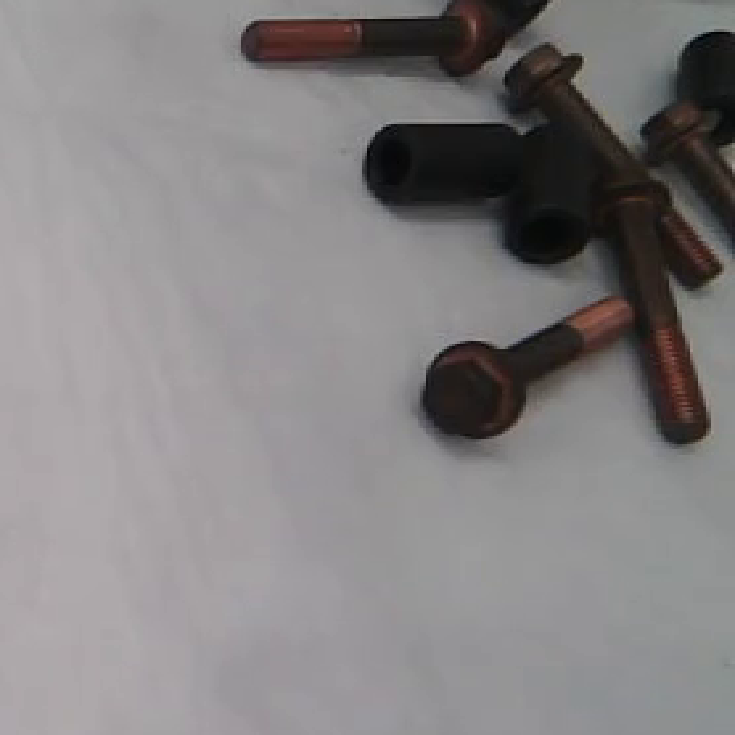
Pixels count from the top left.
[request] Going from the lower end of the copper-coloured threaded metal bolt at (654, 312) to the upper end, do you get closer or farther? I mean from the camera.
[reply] Farther.
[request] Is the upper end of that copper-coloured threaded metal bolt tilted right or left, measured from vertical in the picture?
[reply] Left.
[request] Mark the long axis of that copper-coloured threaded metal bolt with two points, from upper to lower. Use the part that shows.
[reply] (621, 181) and (688, 443)
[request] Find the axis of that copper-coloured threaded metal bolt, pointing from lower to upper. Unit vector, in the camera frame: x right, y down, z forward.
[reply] (-0.11, -0.84, 0.54)
